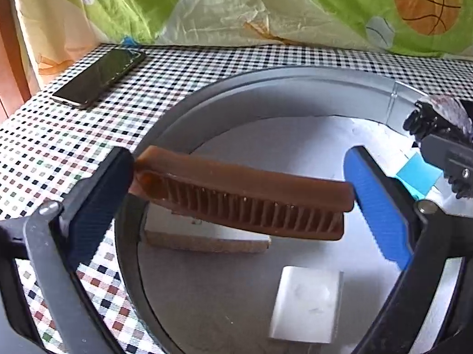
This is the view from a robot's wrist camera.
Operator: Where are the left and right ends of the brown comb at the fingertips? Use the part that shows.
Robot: 133,166 and 352,216
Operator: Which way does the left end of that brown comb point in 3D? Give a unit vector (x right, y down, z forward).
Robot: [-0.96, -0.23, 0.13]
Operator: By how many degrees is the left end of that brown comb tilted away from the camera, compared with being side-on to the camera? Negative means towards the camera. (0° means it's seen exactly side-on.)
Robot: 7
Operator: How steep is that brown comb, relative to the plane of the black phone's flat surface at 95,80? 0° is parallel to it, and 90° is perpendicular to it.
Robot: 3 degrees
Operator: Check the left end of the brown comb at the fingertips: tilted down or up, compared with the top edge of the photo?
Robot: up
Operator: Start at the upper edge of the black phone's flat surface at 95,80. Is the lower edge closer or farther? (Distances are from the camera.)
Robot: closer
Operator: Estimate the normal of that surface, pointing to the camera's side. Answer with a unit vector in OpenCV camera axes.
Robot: [-0.02, -0.63, -0.77]
